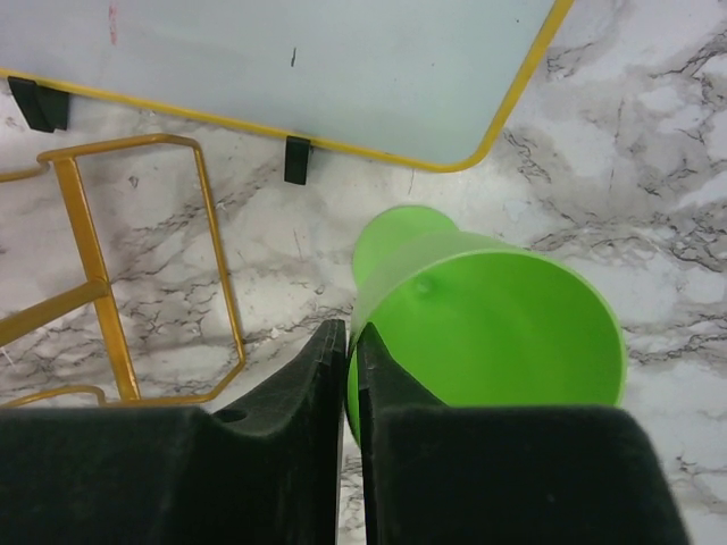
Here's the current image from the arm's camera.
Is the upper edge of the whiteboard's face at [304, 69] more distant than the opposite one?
No
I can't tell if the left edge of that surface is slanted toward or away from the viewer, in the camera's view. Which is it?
Away
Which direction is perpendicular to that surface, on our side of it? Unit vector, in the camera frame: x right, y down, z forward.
[-0.17, 0.88, -0.44]
